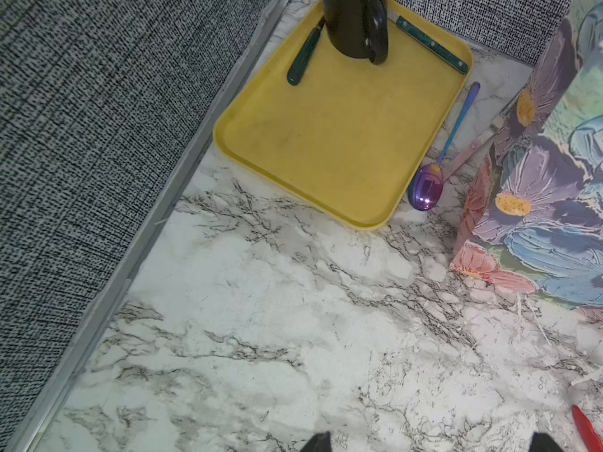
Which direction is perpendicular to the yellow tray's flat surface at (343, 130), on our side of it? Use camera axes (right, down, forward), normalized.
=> x=-0.19, y=-0.38, z=-0.91
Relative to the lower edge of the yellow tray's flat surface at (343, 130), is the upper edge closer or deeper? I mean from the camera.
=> deeper
